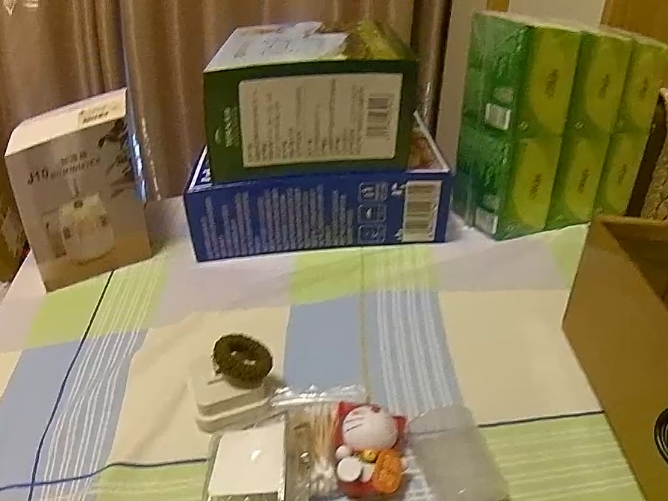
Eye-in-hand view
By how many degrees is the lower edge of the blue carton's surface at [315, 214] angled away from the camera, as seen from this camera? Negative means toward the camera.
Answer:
27
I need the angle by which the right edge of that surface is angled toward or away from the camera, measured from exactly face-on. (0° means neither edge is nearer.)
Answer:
away from the camera by 3°
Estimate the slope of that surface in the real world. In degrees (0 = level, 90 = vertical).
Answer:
89°
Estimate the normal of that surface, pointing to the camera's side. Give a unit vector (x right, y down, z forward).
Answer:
(0.07, 0.51, -0.86)
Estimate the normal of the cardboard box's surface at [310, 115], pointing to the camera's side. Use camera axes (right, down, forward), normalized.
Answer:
(0.07, 0.54, -0.84)
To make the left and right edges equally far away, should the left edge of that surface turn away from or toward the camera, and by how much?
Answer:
turn it away from the camera by 1°
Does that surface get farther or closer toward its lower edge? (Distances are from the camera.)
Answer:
farther
